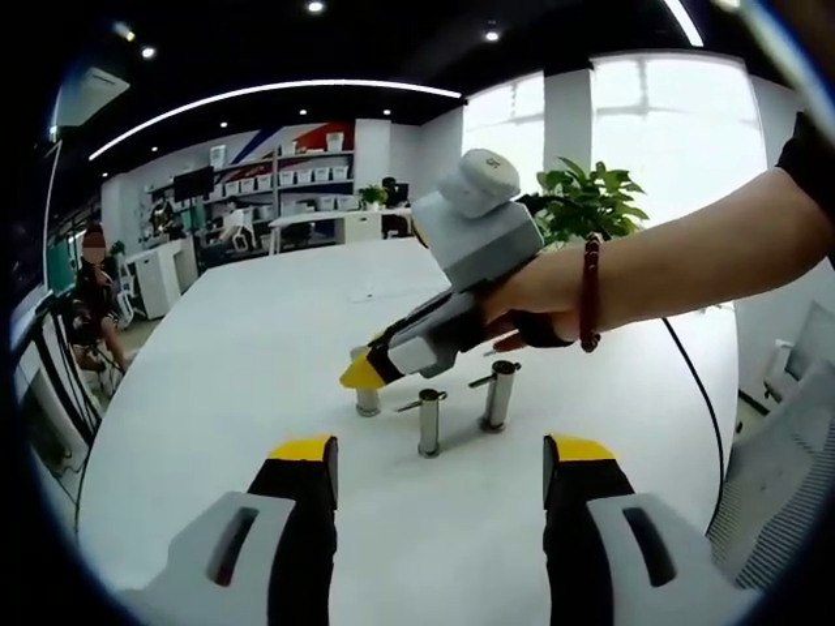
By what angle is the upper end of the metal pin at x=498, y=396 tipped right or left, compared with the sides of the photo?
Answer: right by 12°
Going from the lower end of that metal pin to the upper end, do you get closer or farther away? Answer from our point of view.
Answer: closer
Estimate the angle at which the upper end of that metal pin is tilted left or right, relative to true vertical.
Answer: 0°
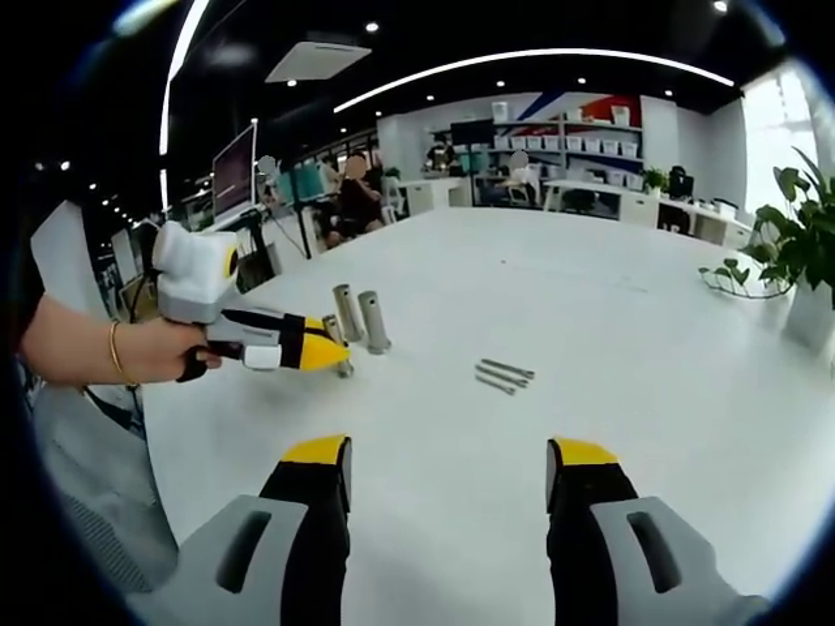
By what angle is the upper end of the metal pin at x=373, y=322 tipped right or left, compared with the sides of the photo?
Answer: left by 14°
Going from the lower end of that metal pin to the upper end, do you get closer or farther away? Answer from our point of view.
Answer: closer
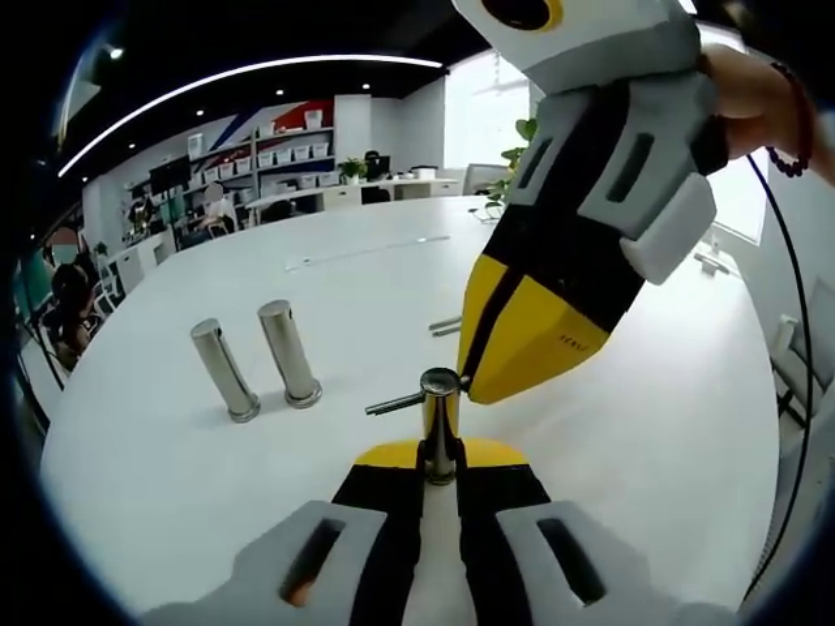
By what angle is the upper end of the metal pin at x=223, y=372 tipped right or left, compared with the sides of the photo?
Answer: left by 28°
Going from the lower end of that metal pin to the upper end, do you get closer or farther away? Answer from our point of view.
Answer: closer
